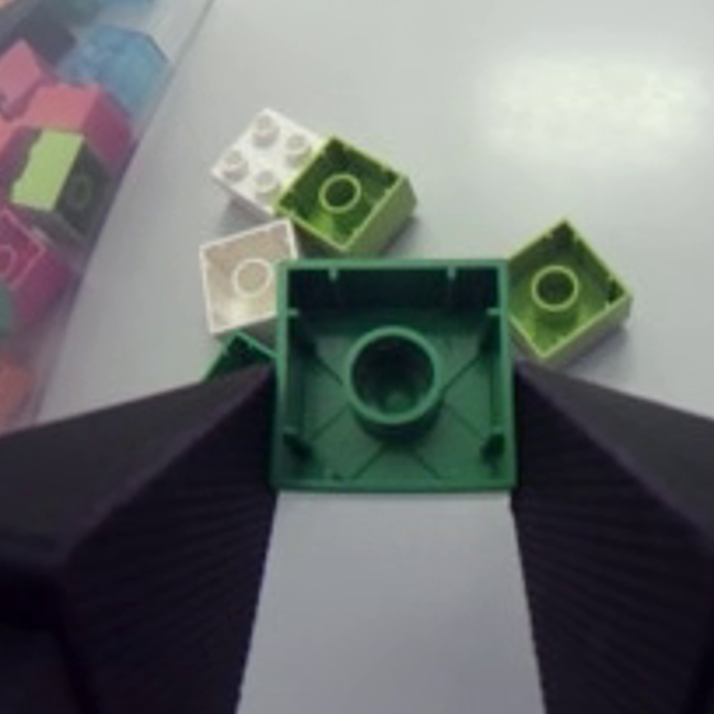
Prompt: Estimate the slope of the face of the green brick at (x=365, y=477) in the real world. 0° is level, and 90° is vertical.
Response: 13°.

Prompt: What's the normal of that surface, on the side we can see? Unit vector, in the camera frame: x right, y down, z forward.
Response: [-0.04, -0.25, -0.97]

